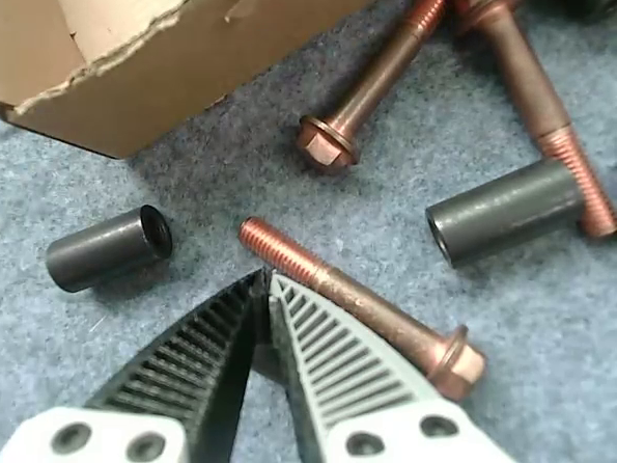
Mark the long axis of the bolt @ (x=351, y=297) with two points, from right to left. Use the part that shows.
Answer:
(x=477, y=381) and (x=241, y=224)
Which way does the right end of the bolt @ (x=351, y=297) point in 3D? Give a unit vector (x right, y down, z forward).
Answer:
(0.82, 0.52, -0.25)
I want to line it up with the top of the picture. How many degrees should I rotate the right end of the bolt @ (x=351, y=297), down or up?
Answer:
turn it up by 34°
